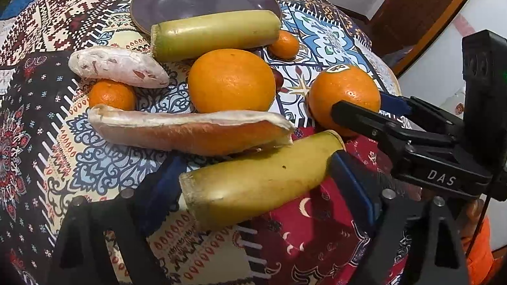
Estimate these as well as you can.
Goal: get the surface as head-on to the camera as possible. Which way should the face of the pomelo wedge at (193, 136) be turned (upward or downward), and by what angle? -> Turn it 53° up
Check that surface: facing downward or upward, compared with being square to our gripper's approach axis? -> Down
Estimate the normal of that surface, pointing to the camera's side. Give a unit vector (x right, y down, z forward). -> (0.10, 0.81, -0.58)
